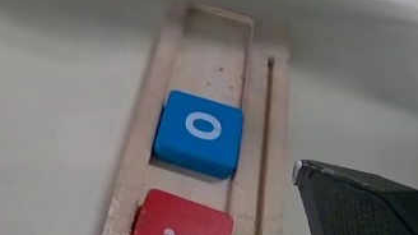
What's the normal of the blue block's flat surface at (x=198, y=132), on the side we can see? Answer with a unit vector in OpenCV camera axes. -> (0.29, -0.61, -0.73)
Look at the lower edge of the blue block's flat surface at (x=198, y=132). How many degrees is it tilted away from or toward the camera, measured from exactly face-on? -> Toward by 38 deg.
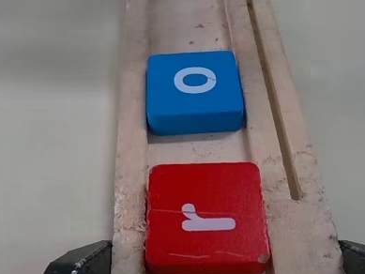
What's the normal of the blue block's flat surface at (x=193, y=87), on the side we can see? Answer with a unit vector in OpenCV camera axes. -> (-0.11, -0.69, -0.72)
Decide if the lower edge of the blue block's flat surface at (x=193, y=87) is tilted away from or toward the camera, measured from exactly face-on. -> Toward.
